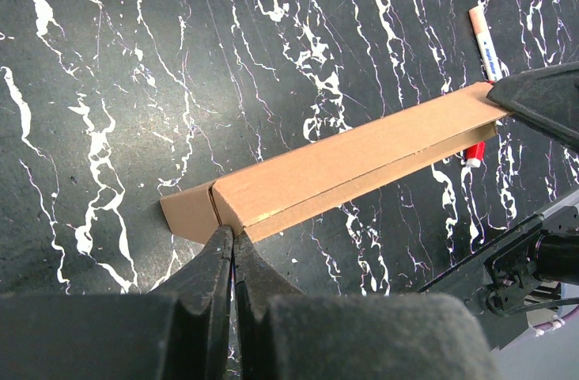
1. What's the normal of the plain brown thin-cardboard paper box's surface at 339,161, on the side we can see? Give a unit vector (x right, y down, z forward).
(0.14, -0.67, -0.73)
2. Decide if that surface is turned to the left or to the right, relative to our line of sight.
To the right.
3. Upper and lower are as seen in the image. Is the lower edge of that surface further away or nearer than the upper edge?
Nearer.
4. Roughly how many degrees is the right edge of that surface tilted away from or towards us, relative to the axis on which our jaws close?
2° away from us.
